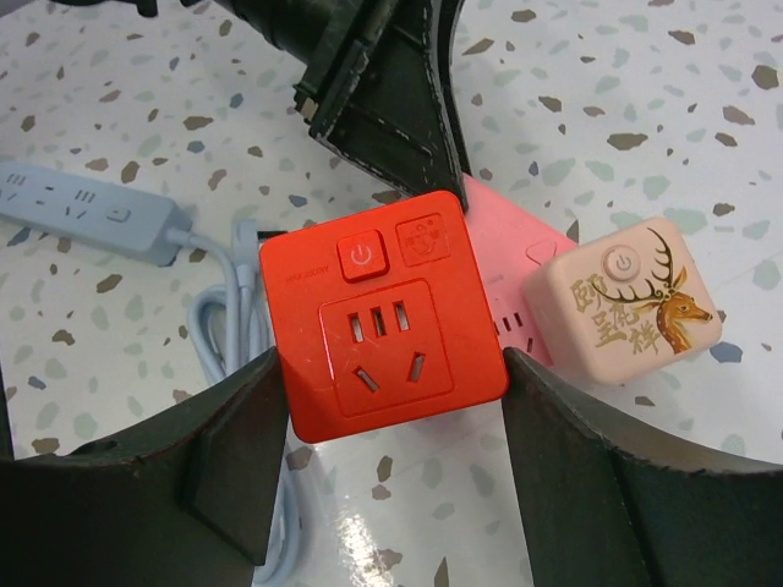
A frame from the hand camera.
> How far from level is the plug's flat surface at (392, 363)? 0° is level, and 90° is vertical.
14°.
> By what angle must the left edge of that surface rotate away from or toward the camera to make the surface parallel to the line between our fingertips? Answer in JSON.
{"turn": "toward", "degrees": 4}
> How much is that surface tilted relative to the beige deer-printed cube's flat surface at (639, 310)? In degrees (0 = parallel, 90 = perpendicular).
2°.
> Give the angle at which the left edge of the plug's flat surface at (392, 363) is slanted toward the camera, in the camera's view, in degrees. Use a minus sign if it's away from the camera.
-5
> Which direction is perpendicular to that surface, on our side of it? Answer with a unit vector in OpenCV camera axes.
(-0.10, -0.16, -0.98)
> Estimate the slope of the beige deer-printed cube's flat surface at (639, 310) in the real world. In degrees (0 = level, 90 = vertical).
14°.
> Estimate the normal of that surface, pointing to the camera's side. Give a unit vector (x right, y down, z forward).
(-0.08, -0.18, -0.98)
